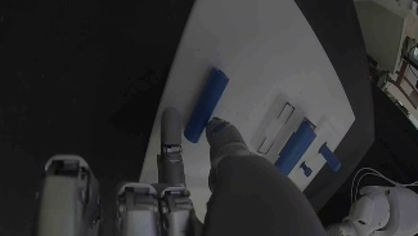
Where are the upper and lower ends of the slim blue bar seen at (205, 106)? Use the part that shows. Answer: (222, 71) and (189, 140)
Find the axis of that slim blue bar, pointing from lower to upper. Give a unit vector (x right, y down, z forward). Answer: x=0.50, y=-0.81, z=-0.30
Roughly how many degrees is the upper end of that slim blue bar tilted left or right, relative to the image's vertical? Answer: 25 degrees right
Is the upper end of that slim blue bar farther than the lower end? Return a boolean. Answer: false
